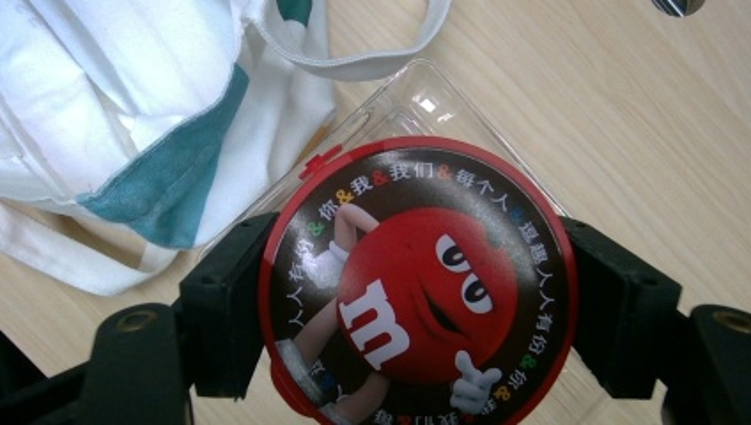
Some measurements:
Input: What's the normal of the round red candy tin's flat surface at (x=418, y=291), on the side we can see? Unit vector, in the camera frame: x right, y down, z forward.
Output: [0.00, -0.01, -1.00]
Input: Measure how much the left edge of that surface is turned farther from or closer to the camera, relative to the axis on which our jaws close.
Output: 0°
